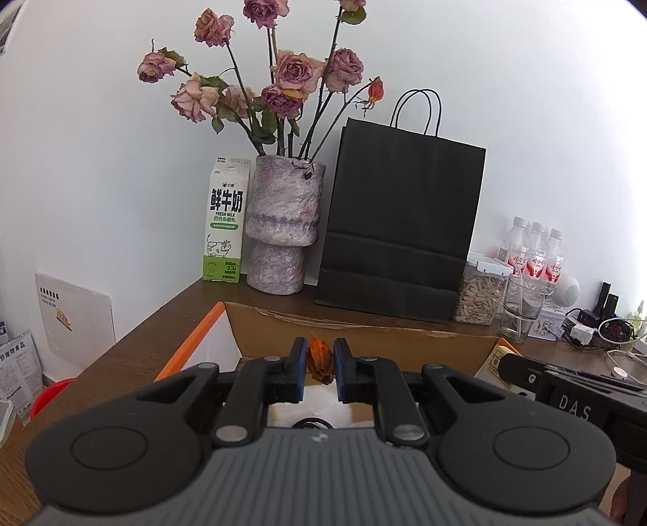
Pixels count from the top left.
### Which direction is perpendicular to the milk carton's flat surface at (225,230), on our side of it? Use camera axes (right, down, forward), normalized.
(0.19, 0.26, -0.95)

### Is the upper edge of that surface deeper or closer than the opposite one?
Closer

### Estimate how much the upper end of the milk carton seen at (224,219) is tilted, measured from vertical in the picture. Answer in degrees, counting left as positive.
-6

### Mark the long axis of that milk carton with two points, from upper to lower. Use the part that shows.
(233,157) and (219,281)

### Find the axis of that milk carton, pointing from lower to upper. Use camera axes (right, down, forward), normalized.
(0.16, -0.96, -0.22)

